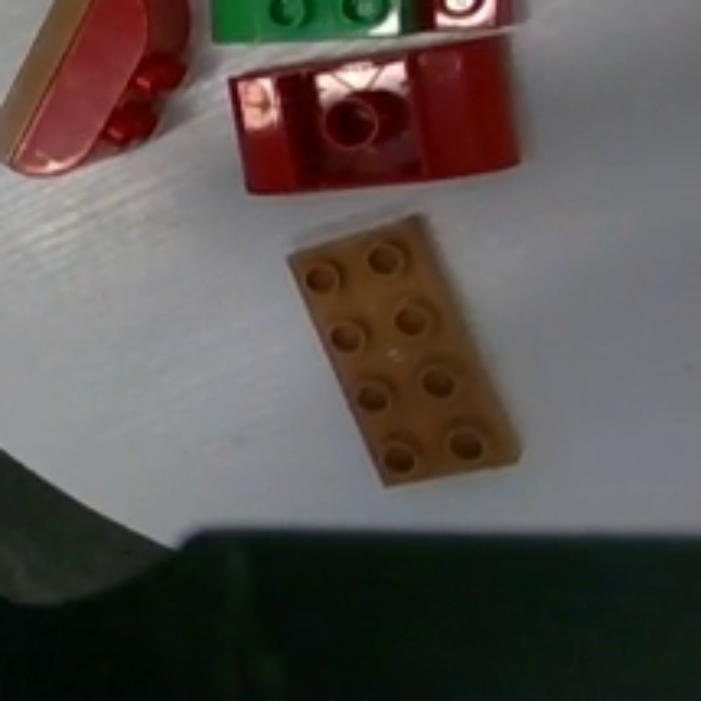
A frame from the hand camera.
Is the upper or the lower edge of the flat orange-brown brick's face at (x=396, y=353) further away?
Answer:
the lower edge
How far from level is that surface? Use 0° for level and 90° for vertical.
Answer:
1°
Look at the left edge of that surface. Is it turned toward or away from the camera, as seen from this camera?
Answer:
away from the camera
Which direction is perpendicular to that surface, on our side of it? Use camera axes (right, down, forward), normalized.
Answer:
(-0.22, 0.24, -0.95)
